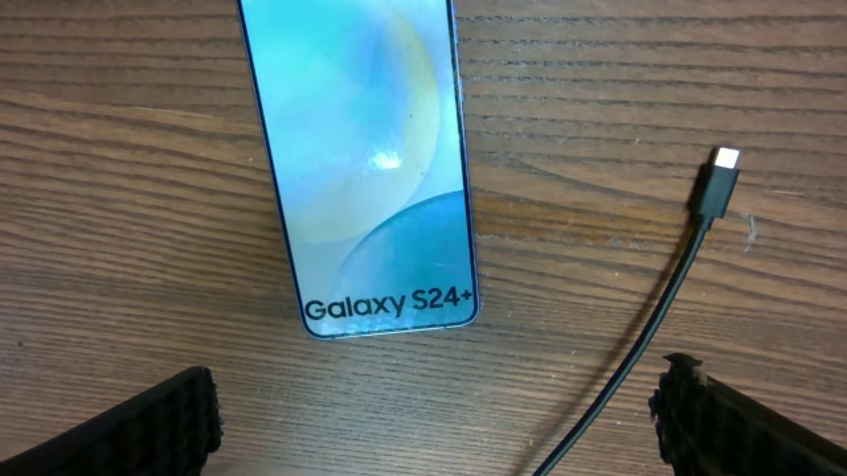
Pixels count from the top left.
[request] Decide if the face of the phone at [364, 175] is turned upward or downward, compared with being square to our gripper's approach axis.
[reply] Upward
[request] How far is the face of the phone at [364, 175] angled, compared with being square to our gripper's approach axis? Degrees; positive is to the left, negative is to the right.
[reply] 1
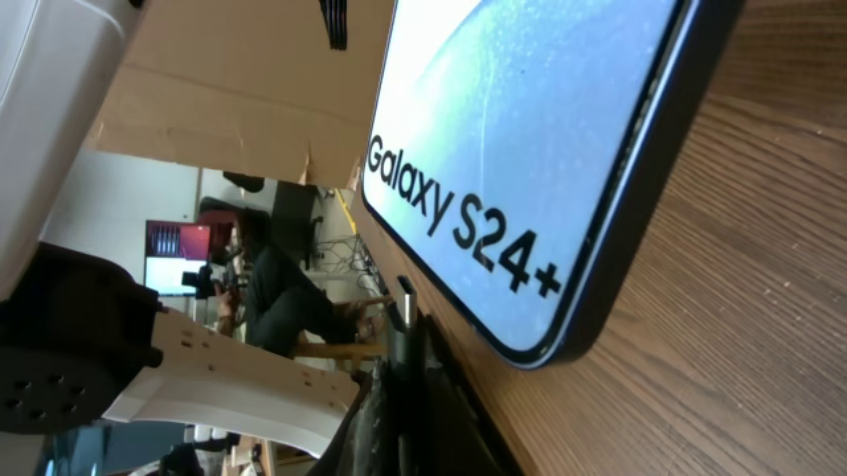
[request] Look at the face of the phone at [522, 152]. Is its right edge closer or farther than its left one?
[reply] Closer
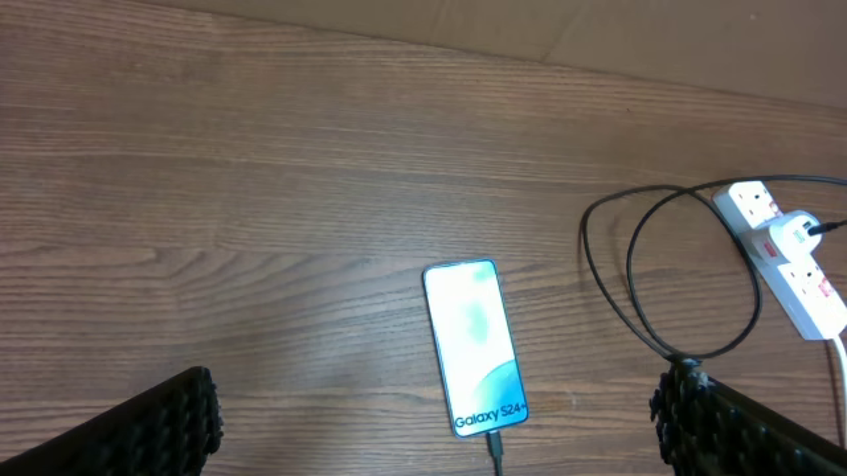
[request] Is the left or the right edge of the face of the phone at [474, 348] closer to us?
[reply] The left edge
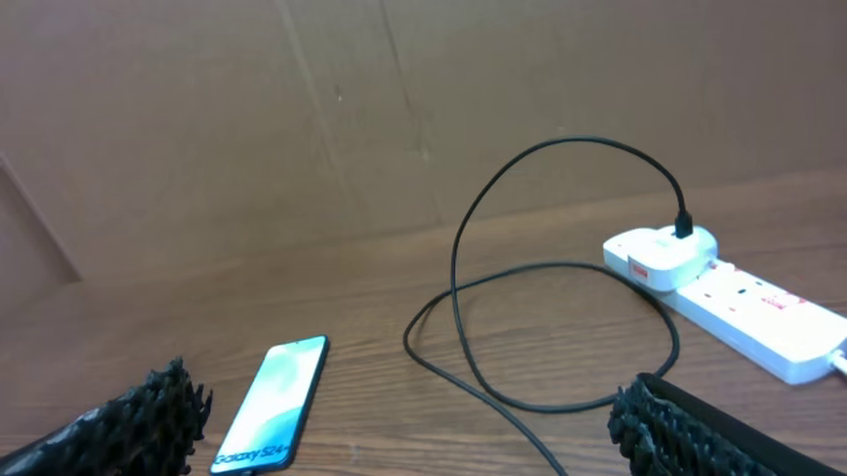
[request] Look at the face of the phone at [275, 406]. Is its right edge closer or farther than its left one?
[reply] Closer
